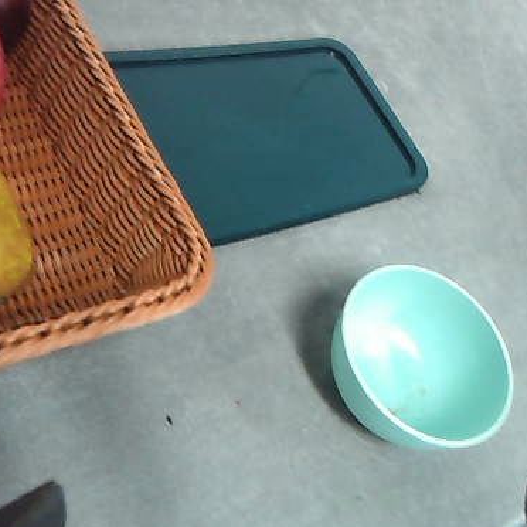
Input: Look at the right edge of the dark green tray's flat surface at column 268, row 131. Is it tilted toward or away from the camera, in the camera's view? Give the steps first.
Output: Normal (right, down, forward): [0.36, -0.54, -0.76]
Result: away from the camera
